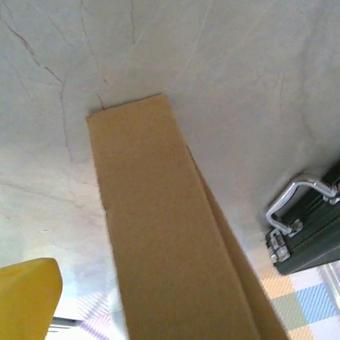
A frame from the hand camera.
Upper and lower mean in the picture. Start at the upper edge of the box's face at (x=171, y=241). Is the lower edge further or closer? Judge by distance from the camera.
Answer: Closer
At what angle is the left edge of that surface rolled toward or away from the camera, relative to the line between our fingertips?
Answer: Away by 5°
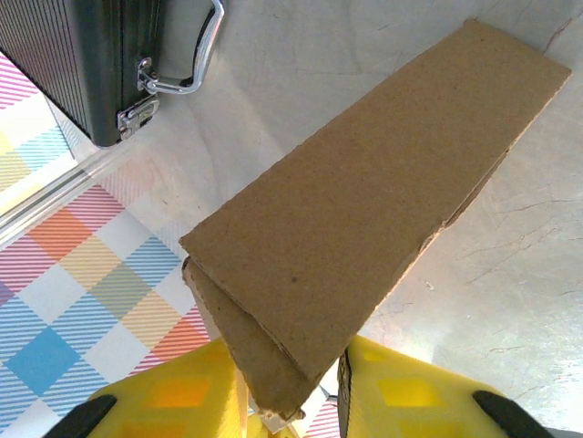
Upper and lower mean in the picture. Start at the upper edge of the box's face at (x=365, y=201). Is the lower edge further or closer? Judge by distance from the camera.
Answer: Closer
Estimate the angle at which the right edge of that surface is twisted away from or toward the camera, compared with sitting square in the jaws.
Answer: Away by 3°
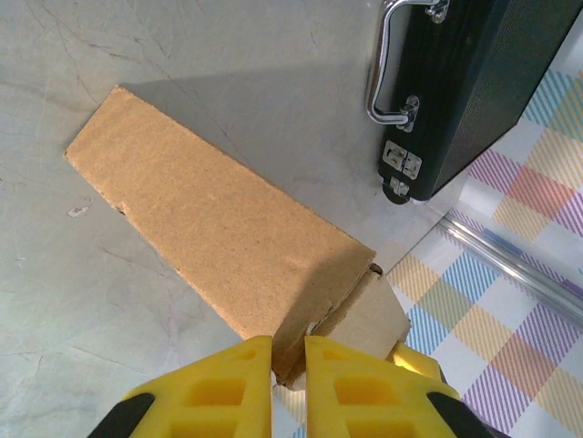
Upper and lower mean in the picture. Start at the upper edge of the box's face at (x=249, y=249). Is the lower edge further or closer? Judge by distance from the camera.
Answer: Closer
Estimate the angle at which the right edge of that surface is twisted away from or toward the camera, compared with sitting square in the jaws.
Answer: Toward by 14°
